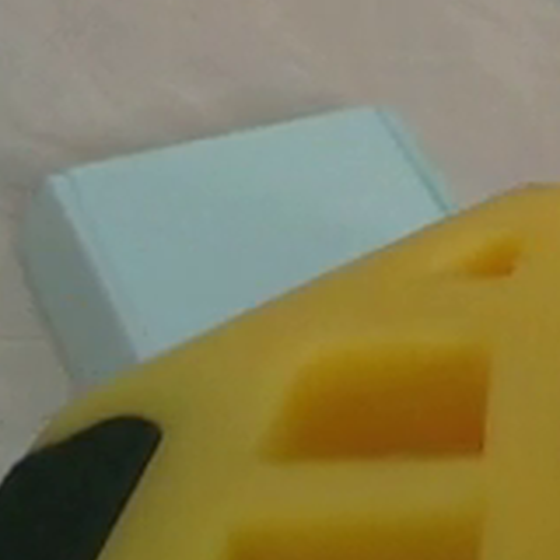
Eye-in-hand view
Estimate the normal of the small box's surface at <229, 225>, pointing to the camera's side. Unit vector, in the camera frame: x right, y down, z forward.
x=0.39, y=-0.54, z=-0.75
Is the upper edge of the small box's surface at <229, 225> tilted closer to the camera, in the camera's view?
no
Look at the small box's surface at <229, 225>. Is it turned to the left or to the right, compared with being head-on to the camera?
right
